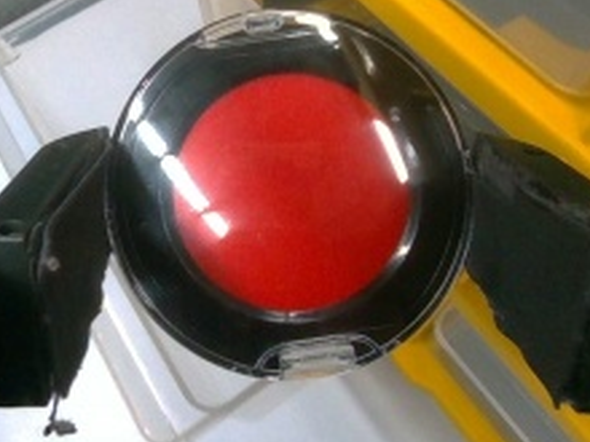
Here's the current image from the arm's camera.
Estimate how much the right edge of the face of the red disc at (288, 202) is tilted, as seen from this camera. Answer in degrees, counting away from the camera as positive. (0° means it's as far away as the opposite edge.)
5
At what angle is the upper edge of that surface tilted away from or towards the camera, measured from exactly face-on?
towards the camera by 2°
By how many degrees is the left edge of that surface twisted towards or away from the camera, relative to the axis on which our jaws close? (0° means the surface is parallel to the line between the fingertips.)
away from the camera by 1°
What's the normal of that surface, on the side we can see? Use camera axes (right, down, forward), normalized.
[0.10, 0.07, -0.99]
